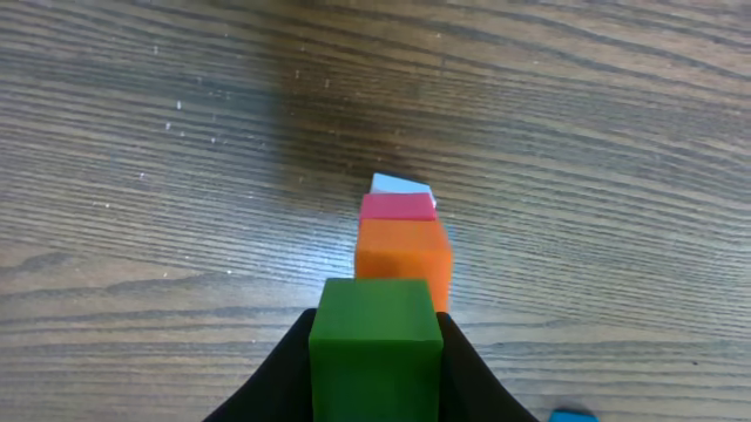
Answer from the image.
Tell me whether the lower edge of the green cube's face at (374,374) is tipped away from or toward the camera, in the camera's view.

away

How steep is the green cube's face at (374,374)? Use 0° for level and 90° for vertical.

4 degrees

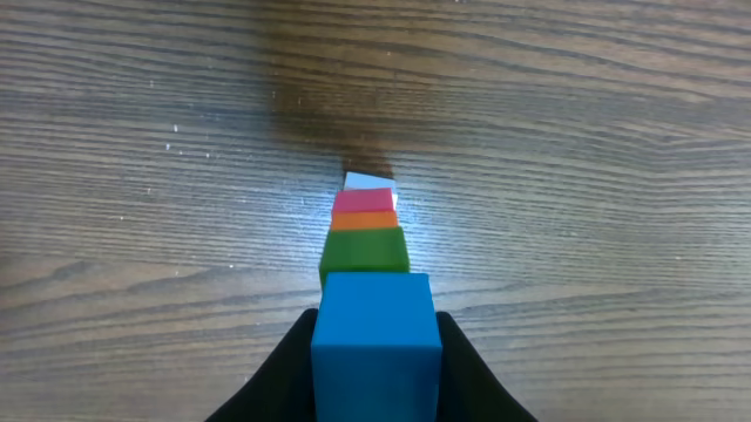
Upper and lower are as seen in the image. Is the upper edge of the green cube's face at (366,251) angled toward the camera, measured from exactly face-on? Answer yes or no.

no

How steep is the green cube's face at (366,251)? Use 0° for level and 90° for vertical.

80 degrees

